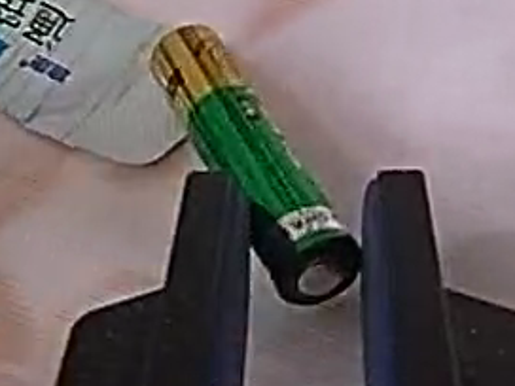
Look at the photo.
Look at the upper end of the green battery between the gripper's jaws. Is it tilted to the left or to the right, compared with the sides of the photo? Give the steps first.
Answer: Ends: upper (172, 29); lower (338, 293)
Result: To the left
